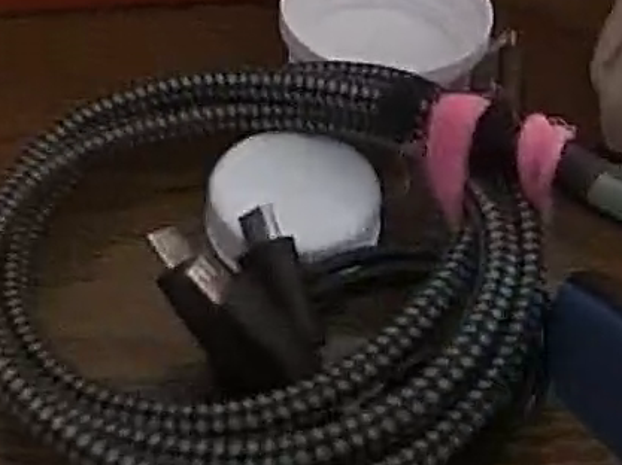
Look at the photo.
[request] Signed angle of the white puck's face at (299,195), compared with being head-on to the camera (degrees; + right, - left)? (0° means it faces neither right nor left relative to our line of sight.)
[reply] -1
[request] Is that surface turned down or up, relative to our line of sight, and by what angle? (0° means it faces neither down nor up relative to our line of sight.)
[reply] 44° up
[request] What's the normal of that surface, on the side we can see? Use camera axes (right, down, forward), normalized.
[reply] (0.00, -0.67, -0.74)
